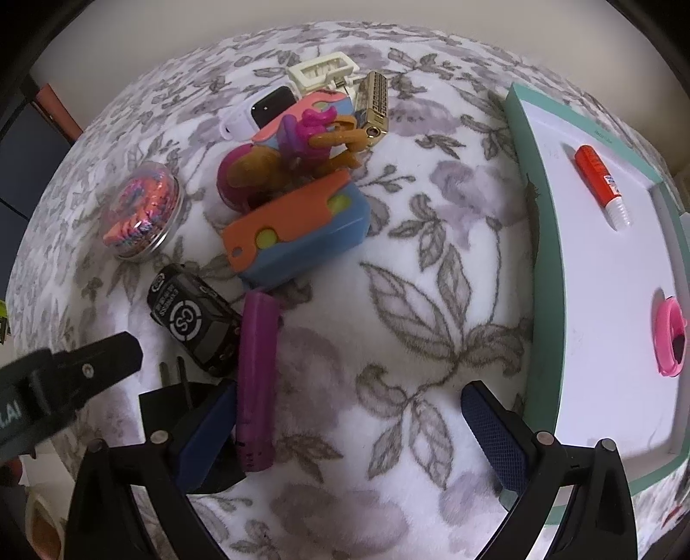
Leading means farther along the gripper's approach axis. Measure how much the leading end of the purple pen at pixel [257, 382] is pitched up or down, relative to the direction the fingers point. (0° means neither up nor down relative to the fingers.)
65 deg up
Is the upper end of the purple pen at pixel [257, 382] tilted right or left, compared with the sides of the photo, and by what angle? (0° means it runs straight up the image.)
2 deg right
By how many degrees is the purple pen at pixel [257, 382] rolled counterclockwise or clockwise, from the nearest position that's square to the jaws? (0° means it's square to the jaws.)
3 deg clockwise
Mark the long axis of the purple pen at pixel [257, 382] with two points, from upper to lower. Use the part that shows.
[263, 292] and [257, 472]
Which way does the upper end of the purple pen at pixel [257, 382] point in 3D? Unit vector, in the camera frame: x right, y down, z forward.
[0.05, -0.96, 0.27]
